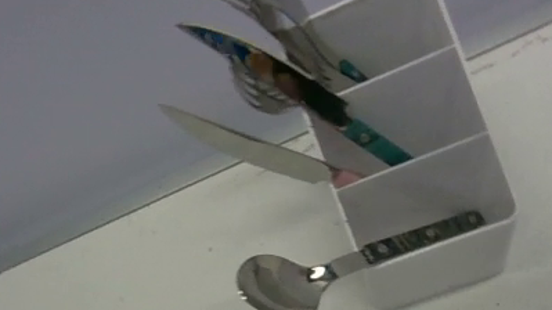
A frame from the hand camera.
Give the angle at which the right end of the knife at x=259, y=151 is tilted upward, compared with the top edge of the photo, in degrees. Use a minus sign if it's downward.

-20

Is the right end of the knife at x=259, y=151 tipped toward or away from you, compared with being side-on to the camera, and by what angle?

Away from me by 35°

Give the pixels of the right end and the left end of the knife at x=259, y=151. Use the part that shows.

x=359, y=188 and x=156, y=114

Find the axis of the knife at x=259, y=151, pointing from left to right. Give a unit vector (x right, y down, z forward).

[0.77, 0.28, 0.57]

